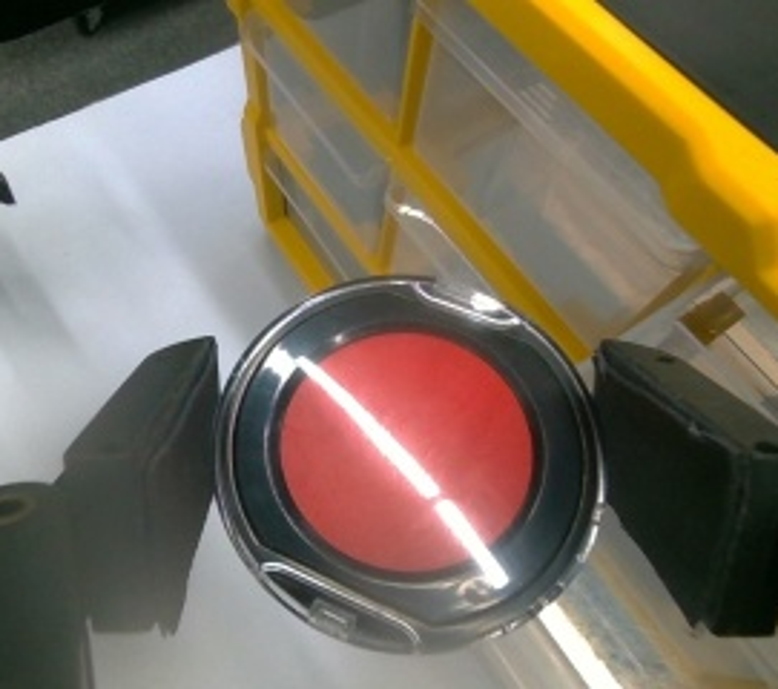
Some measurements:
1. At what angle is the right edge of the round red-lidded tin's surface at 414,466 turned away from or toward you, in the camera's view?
Away from me by 5 deg.
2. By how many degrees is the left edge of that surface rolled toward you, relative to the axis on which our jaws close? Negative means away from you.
-1
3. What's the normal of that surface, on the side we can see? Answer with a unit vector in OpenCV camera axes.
x=0.05, y=-0.23, z=-0.97
